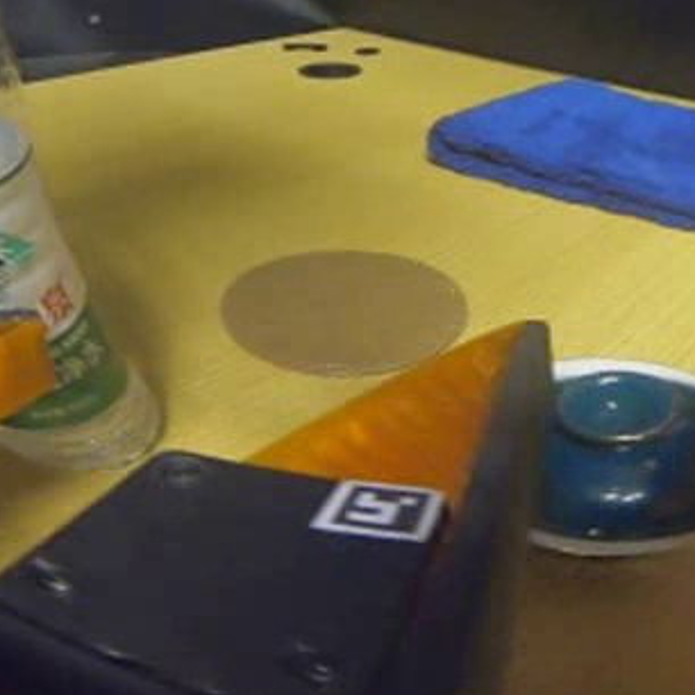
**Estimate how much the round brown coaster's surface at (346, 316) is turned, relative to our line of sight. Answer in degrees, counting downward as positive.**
-52

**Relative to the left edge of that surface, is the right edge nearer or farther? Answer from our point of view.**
nearer

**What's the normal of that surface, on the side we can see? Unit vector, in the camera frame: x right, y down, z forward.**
x=-0.12, y=-0.76, z=-0.64

